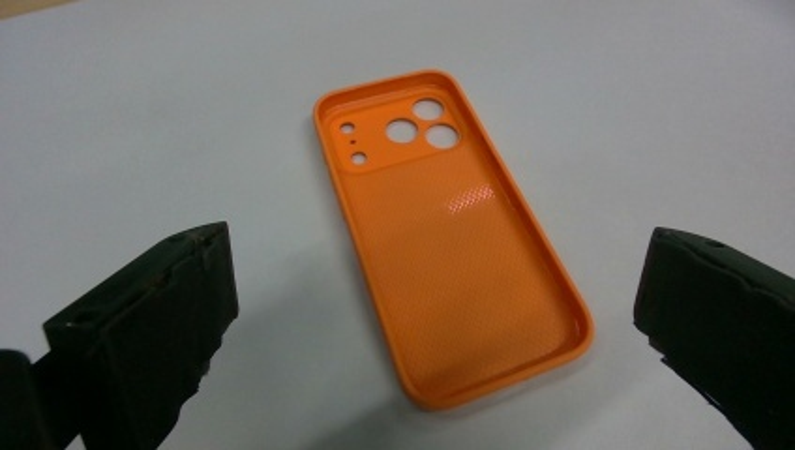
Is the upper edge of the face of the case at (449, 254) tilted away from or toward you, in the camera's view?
away
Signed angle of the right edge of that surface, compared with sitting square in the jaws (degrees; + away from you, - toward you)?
0
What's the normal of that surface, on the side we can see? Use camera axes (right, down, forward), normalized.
(0.01, -0.48, -0.87)
